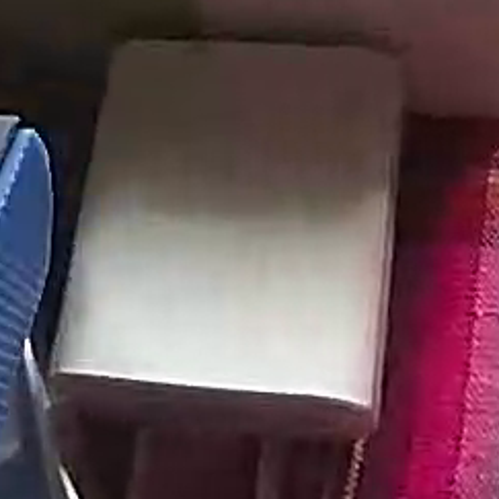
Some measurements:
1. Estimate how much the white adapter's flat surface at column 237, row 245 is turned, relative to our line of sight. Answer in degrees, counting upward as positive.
21
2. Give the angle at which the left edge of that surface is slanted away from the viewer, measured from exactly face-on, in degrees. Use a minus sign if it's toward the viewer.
8
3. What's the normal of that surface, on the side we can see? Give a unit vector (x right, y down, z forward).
(-0.13, -0.35, -0.93)
